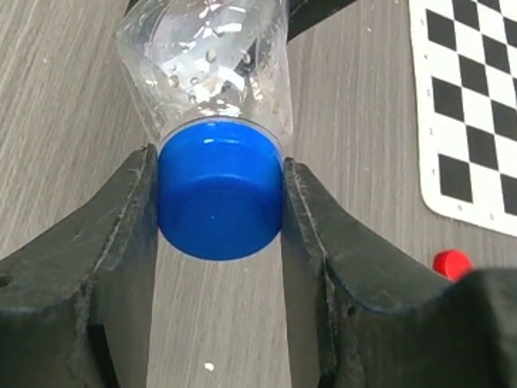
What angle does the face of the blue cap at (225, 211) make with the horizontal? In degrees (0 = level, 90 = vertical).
56°.
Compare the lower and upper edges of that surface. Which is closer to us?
Upper.
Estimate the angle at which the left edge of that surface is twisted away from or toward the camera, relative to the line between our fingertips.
3° toward.
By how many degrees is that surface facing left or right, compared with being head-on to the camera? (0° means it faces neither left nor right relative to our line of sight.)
3° right.
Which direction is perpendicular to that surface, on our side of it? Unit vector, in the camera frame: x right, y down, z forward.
(0.08, 0.58, -0.81)
